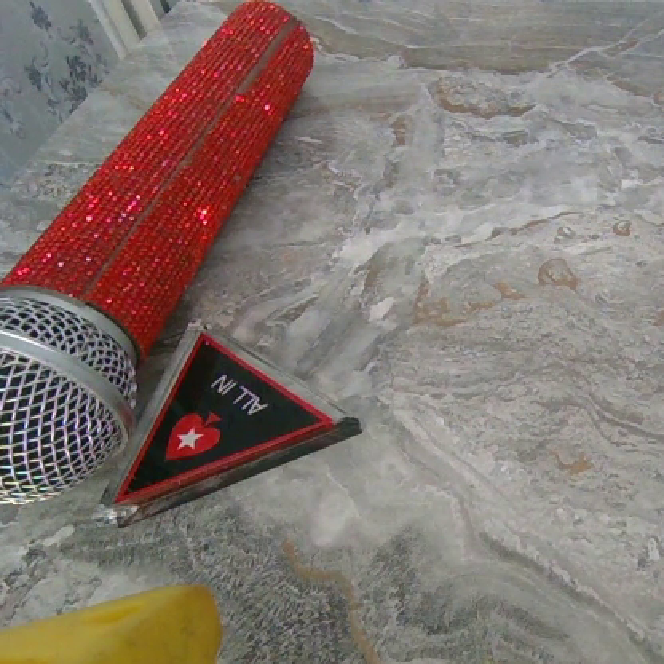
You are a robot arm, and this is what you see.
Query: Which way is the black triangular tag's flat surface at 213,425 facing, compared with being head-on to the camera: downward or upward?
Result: Up
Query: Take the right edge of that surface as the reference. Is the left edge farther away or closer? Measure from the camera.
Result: Farther away
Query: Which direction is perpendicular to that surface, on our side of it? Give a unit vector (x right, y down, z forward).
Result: x=-0.24, y=-0.64, z=-0.73
